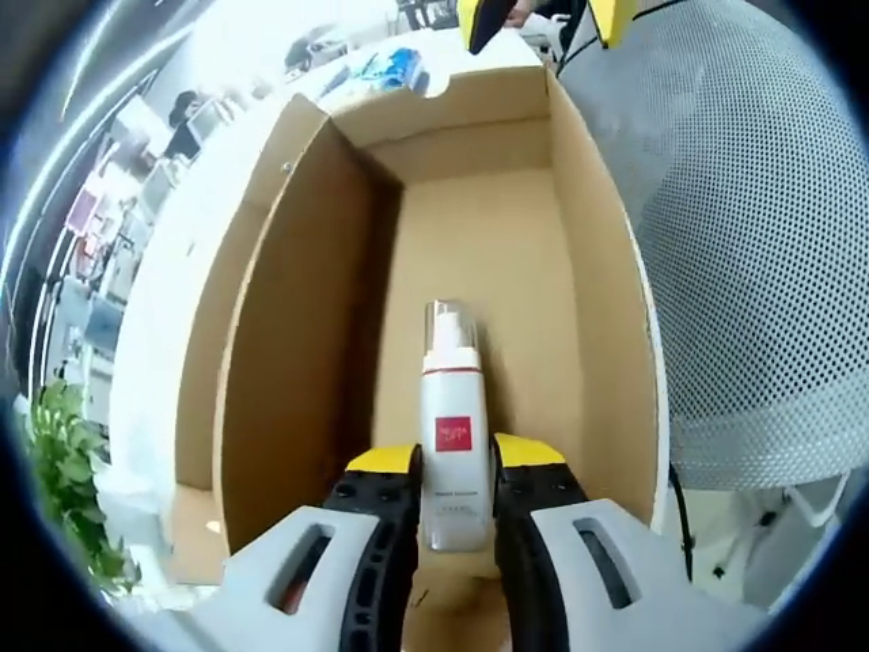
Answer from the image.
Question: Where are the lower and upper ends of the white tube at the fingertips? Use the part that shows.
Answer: (458, 551) and (448, 301)

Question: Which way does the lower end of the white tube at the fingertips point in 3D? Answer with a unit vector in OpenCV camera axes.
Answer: x=0.01, y=0.85, z=-0.52

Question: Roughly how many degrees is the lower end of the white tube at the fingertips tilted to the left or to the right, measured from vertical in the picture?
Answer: right by 2°

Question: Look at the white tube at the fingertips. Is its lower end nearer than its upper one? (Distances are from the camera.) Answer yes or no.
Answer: yes

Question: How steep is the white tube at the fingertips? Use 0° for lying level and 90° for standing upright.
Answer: 12°

